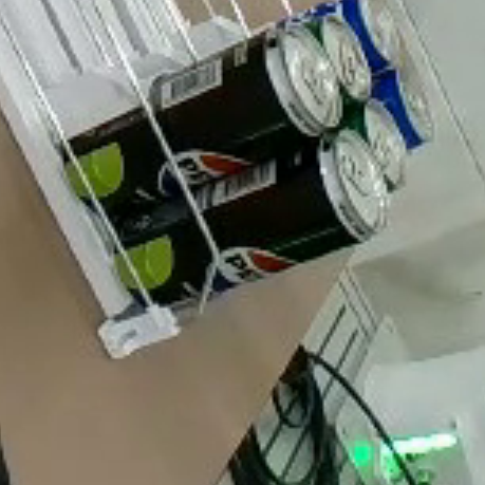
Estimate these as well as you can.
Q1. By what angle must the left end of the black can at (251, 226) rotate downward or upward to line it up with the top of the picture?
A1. Turn it 20° up

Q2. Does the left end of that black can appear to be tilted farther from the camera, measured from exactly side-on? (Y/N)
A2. Y

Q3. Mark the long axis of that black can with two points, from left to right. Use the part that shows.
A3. (118, 275) and (383, 177)

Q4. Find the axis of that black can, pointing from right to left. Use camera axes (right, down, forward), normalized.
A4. x=-0.84, y=0.31, z=0.44

